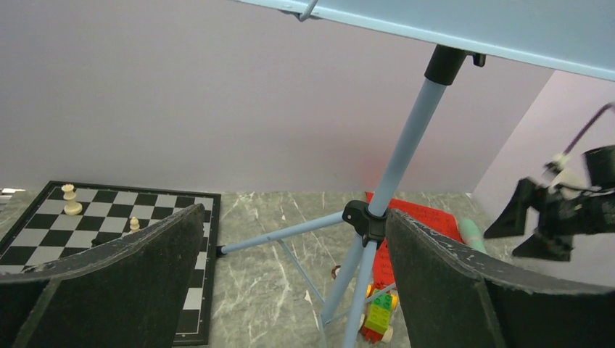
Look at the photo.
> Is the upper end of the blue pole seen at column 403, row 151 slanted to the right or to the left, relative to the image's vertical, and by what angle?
Right by 25 degrees.
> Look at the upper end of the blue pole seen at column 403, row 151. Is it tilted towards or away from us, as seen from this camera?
Towards.
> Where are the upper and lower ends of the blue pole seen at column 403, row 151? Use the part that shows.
column 435, row 82 and column 373, row 214
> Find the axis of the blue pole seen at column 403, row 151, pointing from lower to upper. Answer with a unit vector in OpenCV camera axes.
(0.22, -0.80, -0.56)
